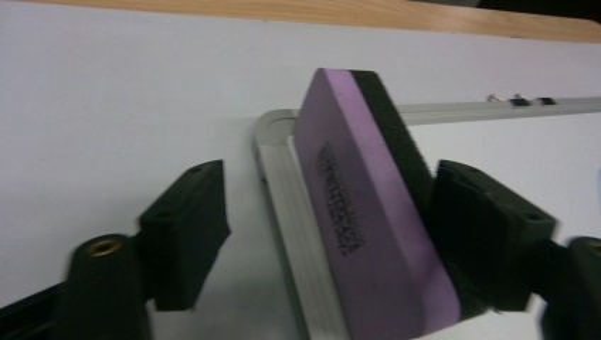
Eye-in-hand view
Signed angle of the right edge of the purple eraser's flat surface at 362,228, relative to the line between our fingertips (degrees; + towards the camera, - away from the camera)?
66
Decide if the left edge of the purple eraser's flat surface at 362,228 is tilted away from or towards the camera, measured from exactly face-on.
away
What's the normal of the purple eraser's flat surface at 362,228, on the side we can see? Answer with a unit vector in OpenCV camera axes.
x=-0.91, y=0.05, z=-0.40
